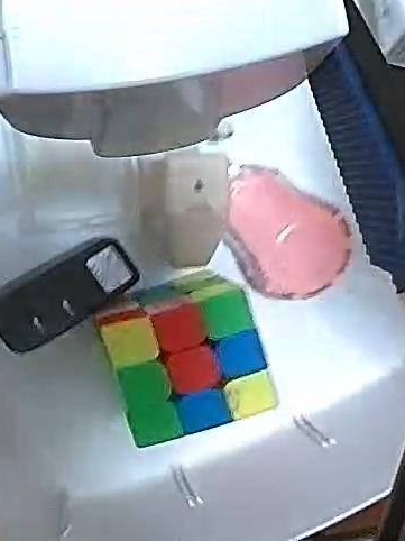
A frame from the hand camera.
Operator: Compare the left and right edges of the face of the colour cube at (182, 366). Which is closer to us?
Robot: Left.
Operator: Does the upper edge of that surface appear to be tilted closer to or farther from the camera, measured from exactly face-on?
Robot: Closer.
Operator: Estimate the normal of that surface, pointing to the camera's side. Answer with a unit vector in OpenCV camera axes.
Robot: x=0.24, y=0.13, z=-0.96
